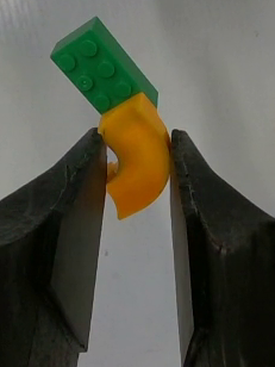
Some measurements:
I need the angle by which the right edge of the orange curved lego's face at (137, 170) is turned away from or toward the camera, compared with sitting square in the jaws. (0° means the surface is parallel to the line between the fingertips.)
3° toward.
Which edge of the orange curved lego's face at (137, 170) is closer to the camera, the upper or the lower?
Upper.
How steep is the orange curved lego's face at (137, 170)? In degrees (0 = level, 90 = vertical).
24°.
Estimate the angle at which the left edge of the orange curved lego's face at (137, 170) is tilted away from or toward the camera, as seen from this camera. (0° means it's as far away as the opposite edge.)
7° away.
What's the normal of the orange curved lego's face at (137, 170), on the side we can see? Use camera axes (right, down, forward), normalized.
[-0.09, 0.67, -0.74]
